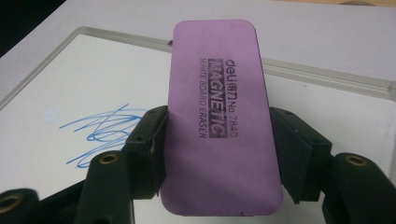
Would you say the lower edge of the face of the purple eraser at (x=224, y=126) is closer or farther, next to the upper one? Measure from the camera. Closer
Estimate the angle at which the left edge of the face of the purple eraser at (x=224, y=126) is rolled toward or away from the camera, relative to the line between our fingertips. Away by 4 deg
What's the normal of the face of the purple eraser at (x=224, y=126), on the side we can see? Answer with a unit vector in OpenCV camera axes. x=-0.05, y=-0.35, z=-0.93
